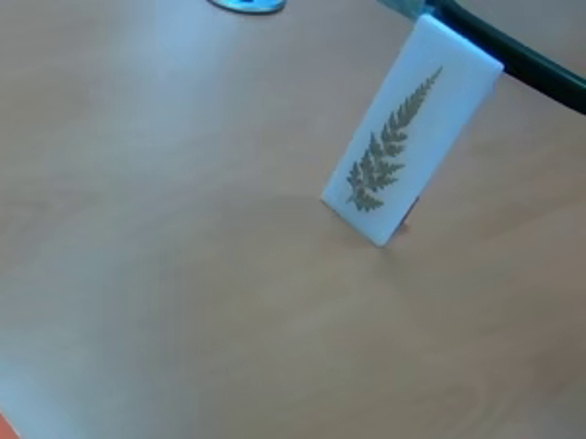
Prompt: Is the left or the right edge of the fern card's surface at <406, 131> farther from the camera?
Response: left

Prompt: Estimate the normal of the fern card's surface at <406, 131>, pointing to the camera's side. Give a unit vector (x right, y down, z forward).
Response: [-0.63, 0.08, -0.77]

